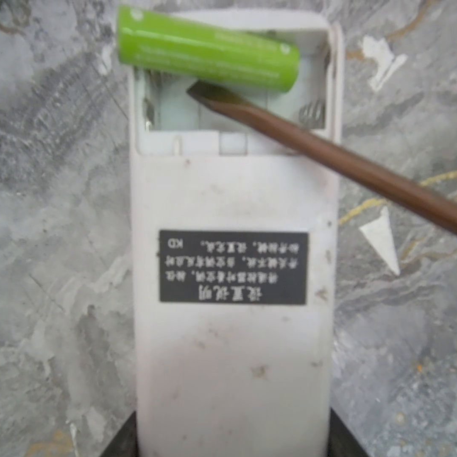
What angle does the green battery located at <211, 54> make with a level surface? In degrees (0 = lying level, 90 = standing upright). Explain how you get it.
Ends: left <117, 34>; right <298, 72>
Axis, right to left (right, down, forward): (-0.98, -0.08, -0.18)
Up: (-0.01, 0.03, -1.00)
Result: 11°
